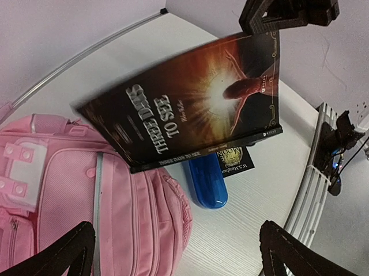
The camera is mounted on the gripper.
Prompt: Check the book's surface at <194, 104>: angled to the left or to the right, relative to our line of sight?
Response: Right

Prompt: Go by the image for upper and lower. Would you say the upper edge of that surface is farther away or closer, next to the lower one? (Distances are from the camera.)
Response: Closer

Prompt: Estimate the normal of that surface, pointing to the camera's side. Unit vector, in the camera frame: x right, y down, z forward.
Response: [0.21, 0.71, -0.68]

